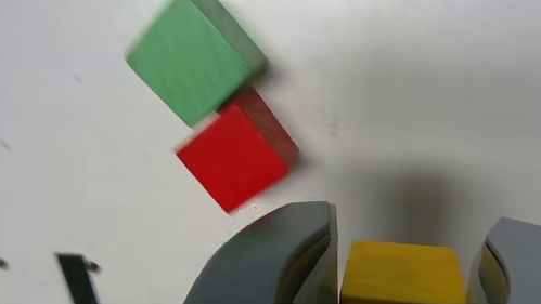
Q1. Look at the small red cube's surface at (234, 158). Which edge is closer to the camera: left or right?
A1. right

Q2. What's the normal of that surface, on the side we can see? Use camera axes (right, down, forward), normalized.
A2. (-0.17, 0.24, -0.96)

